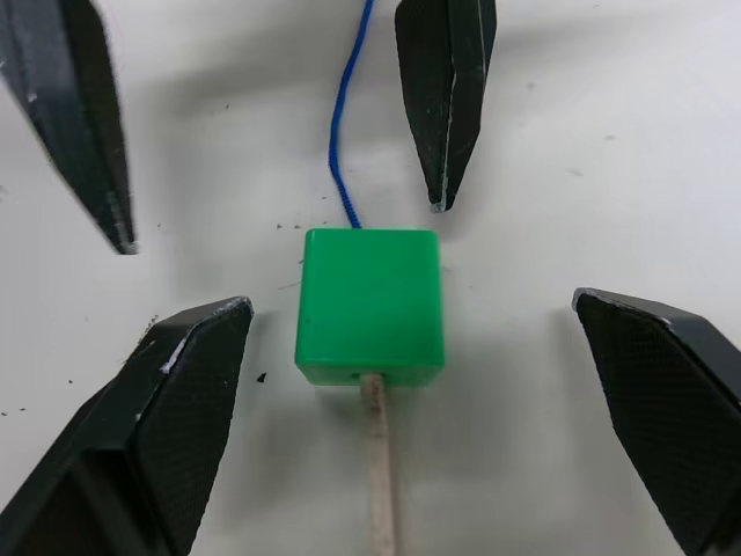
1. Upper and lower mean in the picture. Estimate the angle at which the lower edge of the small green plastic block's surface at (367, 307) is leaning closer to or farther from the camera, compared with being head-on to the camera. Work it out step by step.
Normal (right, down, forward): x=-0.01, y=-0.37, z=-0.93
Result: closer by 18°
